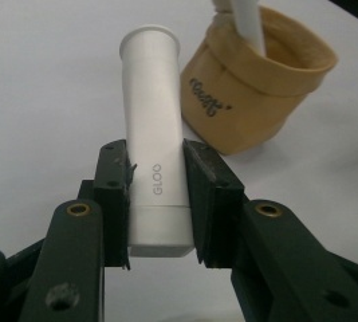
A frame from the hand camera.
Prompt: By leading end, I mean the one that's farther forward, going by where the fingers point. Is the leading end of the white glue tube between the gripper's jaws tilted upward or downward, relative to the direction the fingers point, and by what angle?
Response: 48 degrees up

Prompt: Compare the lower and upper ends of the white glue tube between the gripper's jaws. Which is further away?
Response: Upper

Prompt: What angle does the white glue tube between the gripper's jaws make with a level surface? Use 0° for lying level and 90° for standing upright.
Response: 14 degrees

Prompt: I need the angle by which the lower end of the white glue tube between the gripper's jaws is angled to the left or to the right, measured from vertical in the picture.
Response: 4 degrees right

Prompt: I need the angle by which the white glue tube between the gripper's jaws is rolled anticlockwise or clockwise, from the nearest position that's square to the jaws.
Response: 2 degrees anticlockwise

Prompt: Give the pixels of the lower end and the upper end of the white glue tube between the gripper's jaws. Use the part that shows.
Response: (163, 257) and (146, 25)

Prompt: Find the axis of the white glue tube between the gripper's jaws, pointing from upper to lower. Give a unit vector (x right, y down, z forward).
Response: (0.10, 0.91, -0.40)

